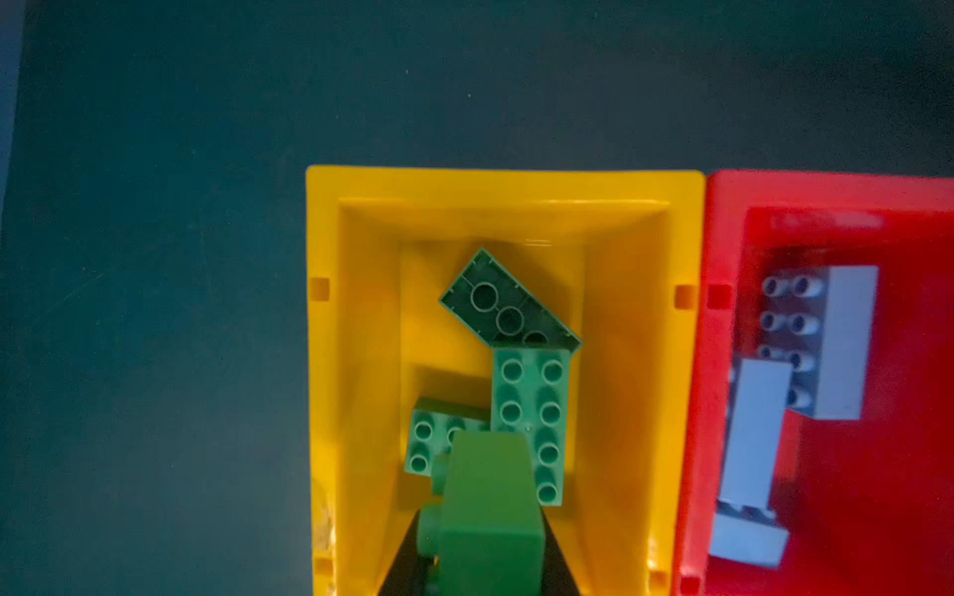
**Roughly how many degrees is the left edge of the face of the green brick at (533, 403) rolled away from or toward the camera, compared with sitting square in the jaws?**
Away by 7 degrees

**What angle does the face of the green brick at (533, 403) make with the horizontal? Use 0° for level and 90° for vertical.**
4 degrees

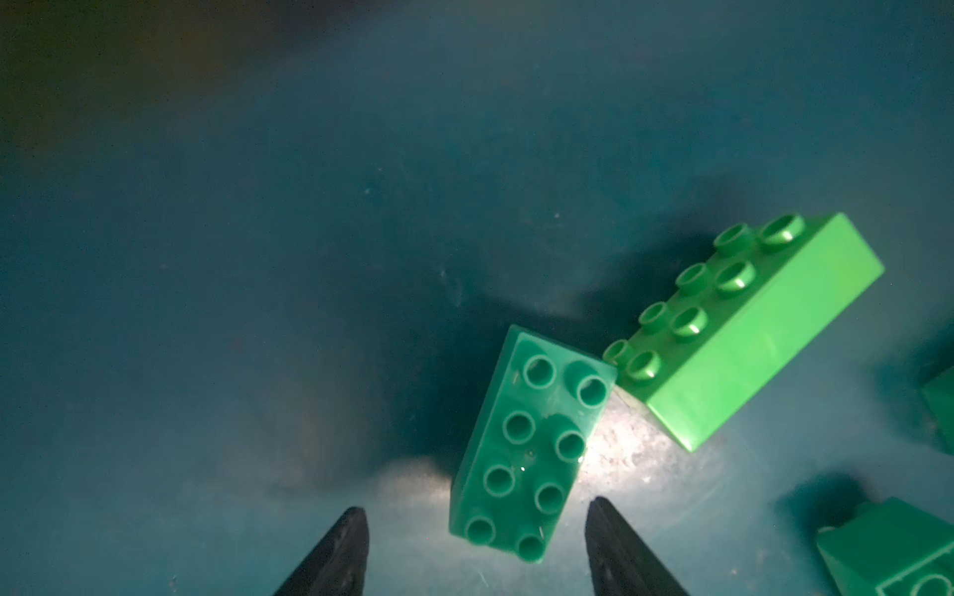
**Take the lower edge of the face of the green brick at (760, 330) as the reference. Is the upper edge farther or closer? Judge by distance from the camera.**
Closer

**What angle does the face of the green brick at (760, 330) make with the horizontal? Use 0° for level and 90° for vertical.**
2 degrees

